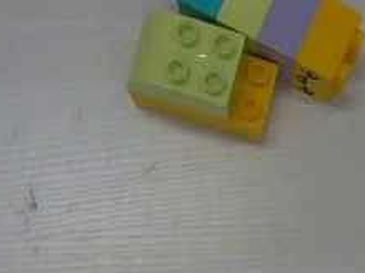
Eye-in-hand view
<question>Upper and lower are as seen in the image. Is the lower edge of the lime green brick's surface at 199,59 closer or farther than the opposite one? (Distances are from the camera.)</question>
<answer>Closer</answer>
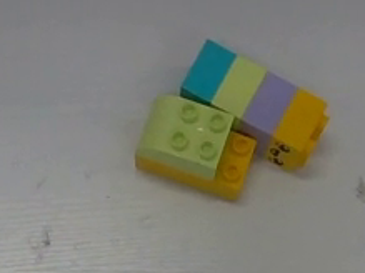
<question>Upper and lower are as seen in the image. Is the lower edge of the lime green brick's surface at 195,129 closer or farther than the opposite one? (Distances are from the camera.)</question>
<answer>Closer</answer>
